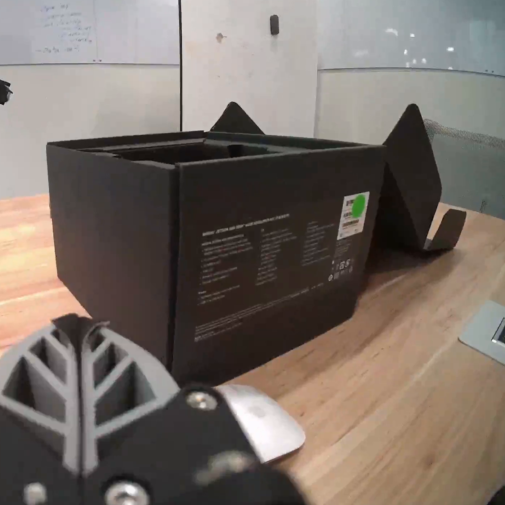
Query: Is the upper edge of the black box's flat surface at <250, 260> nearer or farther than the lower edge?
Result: Nearer.
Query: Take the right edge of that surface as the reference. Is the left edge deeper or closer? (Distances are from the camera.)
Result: Closer.
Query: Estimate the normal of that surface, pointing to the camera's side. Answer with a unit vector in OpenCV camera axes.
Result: x=0.73, y=0.32, z=-0.60
